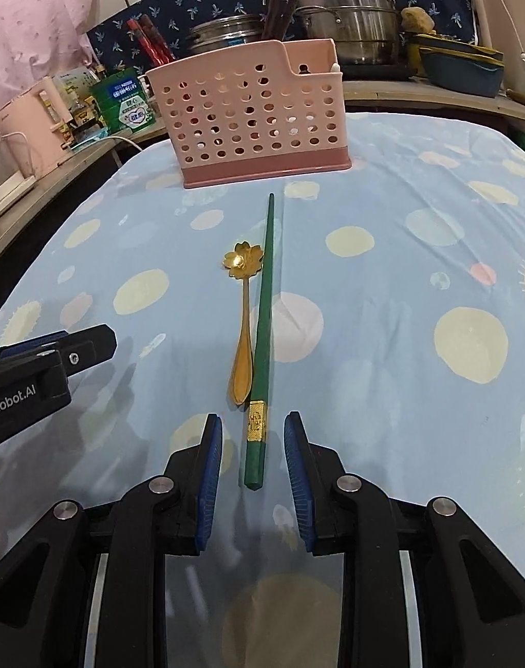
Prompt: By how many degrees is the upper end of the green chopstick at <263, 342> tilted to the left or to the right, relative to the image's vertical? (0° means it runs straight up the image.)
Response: right by 4°

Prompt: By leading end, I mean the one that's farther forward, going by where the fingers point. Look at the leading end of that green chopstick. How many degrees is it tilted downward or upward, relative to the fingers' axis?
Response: up by 38°

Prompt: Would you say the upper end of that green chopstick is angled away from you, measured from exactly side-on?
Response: yep

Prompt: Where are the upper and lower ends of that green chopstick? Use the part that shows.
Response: <271, 193> and <253, 490>

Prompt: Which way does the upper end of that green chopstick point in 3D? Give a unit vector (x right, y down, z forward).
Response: (0.05, -0.77, 0.63)

